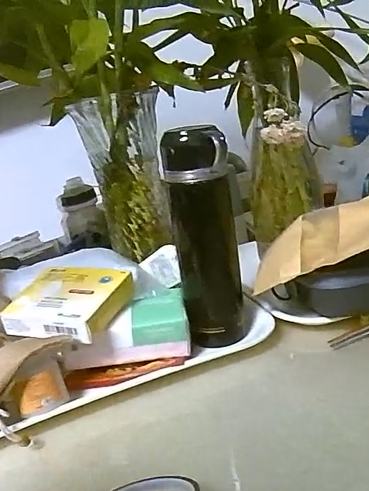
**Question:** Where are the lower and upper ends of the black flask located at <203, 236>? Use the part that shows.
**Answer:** <217, 346> and <189, 126>

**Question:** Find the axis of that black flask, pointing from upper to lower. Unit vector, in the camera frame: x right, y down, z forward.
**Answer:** x=0.14, y=0.95, z=0.28

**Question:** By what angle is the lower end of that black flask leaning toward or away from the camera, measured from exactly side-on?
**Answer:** Away by 16 degrees

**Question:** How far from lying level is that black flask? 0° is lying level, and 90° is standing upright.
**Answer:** 88 degrees

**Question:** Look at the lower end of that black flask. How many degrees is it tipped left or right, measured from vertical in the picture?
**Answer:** Right by 7 degrees

